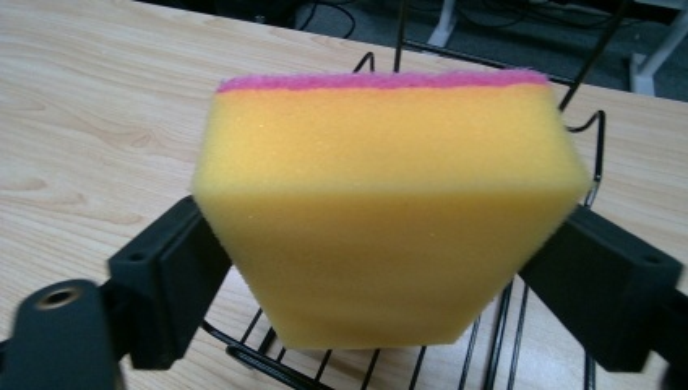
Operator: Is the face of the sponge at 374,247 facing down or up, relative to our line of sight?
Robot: Down
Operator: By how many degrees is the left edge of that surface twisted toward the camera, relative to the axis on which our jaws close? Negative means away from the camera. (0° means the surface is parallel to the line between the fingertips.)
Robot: 1
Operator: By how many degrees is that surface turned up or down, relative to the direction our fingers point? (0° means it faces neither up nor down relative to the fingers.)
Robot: Down by 35°
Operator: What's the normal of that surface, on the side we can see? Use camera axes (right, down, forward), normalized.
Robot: [0.02, 0.80, -0.60]
